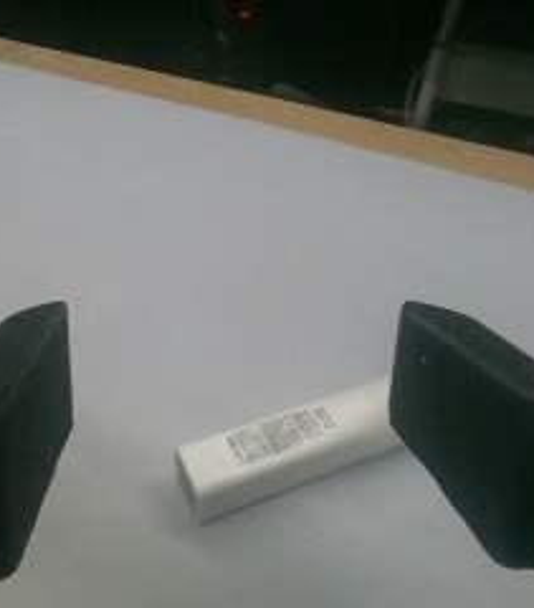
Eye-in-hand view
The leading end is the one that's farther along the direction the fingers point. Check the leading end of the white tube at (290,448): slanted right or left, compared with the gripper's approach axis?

Right.

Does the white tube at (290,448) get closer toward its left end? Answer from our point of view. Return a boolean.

True

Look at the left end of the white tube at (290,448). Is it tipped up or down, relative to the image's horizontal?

Down.

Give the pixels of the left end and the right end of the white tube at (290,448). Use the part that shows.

(183,488) and (401,406)

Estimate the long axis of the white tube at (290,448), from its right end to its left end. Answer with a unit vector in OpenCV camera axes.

[-0.88, 0.27, -0.40]

